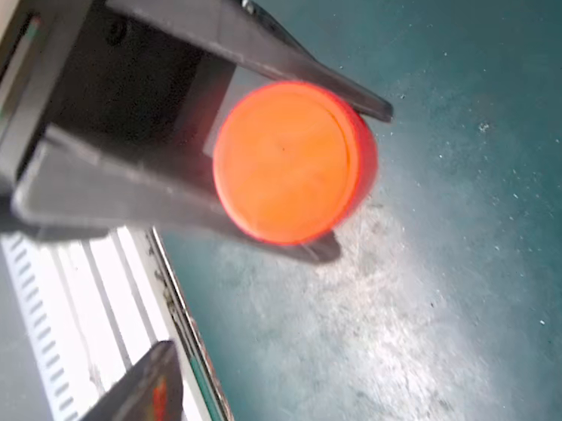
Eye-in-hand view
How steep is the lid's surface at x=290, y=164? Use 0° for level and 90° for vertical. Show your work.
Normal (right, down, forward): [-0.24, -0.02, -0.97]
Up: [-0.50, 0.05, -0.87]
Result: 17°

